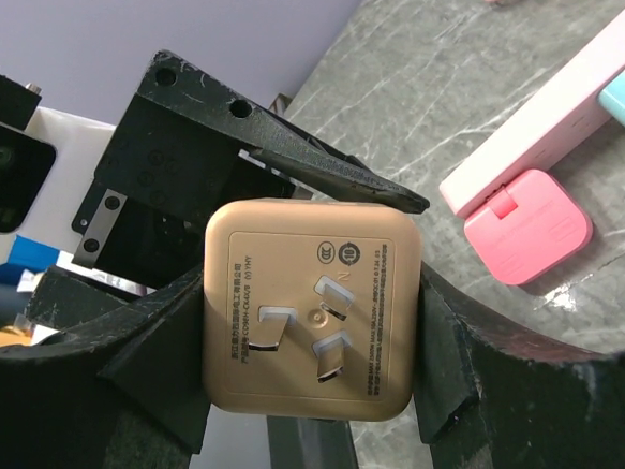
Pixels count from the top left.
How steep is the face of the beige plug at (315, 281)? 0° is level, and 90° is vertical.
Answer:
57°
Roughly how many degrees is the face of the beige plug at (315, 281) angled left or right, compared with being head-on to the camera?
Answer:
4° left
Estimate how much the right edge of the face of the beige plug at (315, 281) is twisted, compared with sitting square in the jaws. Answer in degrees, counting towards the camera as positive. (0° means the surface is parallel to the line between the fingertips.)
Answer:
1
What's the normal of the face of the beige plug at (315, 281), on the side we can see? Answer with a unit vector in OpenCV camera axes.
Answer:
x=-0.07, y=0.05, z=-1.00
